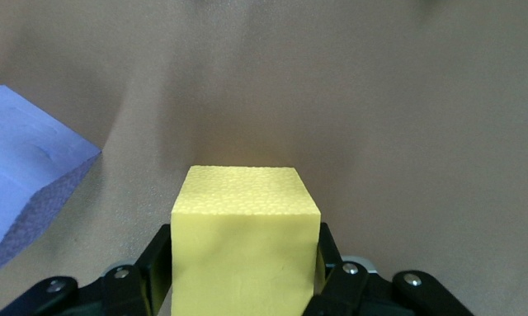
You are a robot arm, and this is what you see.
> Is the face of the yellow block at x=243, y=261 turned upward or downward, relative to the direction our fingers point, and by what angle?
Down by 1 degree.
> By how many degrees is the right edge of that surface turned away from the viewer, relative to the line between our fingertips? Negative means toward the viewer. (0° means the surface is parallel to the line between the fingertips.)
5
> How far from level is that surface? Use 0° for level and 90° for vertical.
3 degrees.
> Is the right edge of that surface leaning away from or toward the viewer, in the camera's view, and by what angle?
Away by 3 degrees.
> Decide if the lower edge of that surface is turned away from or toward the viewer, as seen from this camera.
Away.
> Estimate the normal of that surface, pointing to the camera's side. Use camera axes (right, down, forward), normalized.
(0.10, 0.25, -0.96)
